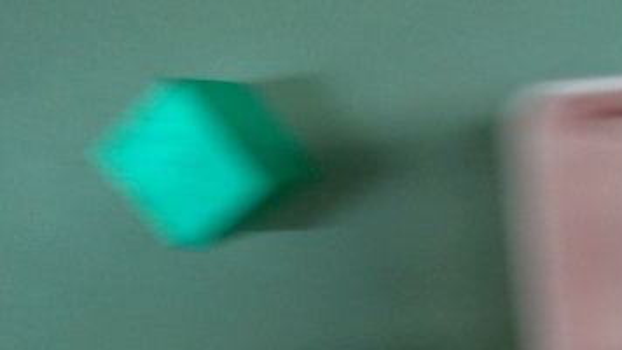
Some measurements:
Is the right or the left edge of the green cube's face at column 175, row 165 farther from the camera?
the left edge
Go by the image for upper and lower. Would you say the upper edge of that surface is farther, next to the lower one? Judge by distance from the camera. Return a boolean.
false
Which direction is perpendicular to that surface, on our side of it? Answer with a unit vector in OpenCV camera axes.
x=-0.42, y=0.15, z=-0.90
